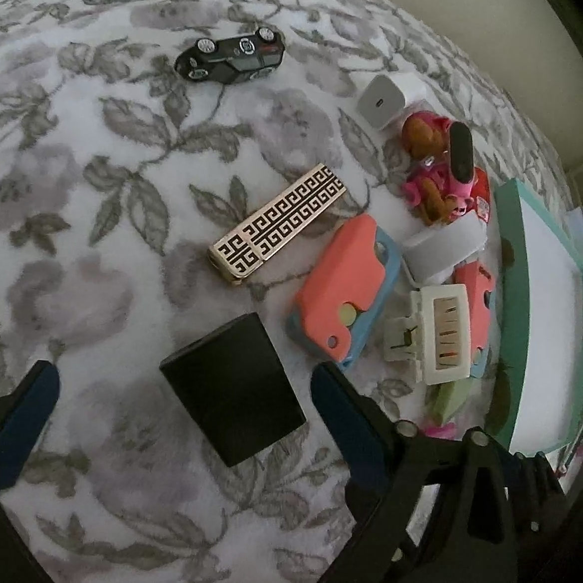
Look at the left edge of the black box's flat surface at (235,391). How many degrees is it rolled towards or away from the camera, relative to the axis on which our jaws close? 0 deg
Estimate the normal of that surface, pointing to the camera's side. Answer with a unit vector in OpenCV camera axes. [0.36, -0.07, -0.93]
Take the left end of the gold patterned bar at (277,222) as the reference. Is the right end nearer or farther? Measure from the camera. farther
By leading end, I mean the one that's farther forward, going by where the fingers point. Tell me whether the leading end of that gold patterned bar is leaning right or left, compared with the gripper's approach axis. right
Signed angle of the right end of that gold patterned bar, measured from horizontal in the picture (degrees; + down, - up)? -39
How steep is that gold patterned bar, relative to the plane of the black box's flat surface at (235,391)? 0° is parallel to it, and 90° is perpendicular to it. 3 deg
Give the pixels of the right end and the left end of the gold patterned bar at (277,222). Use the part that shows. (335,174) and (217,270)
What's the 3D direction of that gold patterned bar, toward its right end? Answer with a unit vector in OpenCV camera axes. [0.69, -0.62, 0.37]
